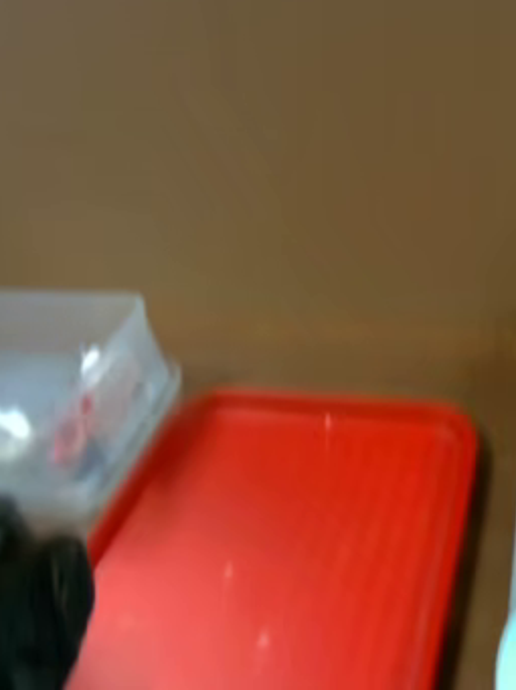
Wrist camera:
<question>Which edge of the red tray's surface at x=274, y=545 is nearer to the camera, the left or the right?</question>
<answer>right</answer>
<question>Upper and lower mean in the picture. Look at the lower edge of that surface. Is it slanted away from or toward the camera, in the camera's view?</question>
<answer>toward</answer>
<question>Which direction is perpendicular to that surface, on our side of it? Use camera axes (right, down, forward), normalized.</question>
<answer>(-0.29, -0.74, -0.61)</answer>
